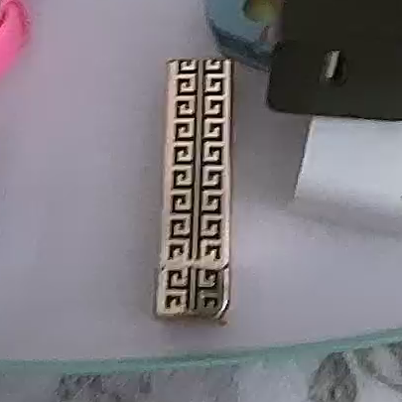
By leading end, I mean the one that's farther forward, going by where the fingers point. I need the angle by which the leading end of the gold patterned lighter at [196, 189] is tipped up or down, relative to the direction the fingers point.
up by 51°
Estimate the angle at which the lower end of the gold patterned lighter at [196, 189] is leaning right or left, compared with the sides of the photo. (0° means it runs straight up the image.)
left by 2°
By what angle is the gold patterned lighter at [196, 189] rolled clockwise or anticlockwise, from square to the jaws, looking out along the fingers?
clockwise by 4°
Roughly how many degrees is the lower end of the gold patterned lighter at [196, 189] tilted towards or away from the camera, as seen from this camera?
towards by 14°
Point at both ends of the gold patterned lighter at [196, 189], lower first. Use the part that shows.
[191, 321] and [200, 57]
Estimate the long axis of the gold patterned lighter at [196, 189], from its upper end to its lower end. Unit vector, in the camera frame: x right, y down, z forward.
[-0.03, 0.98, -0.21]
